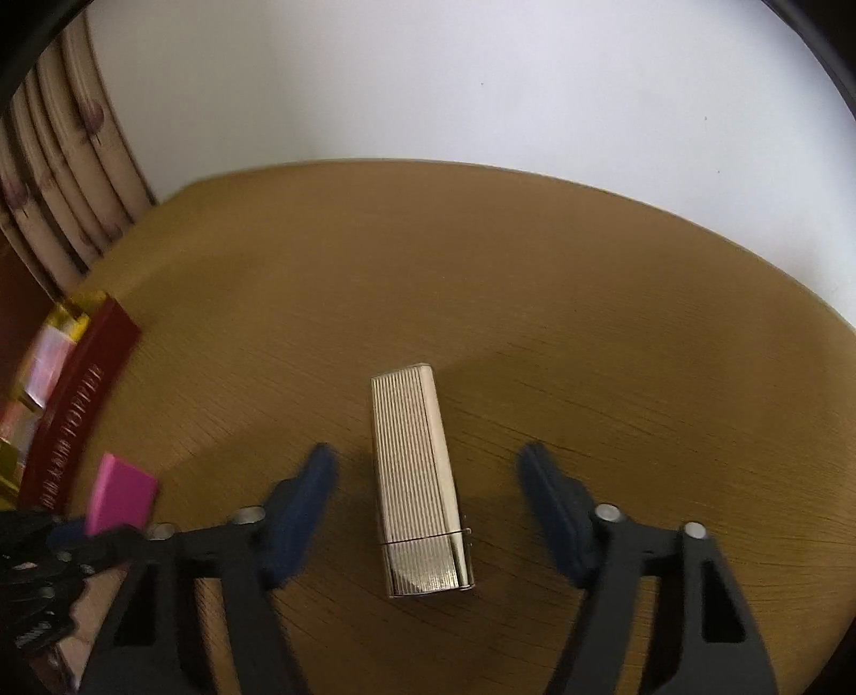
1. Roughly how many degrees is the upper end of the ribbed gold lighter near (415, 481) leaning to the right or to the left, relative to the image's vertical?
to the left by 7 deg
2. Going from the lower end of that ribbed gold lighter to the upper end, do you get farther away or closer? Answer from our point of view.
farther away
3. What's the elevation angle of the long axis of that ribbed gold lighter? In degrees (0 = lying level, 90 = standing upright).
1 deg
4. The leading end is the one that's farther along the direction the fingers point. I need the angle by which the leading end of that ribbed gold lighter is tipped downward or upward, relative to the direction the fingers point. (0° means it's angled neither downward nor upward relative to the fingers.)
upward by 38 deg
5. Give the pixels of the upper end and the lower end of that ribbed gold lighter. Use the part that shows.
(401, 366) and (430, 595)
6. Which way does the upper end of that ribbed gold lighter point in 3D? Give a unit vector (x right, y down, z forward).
x=-0.13, y=-0.77, z=0.63
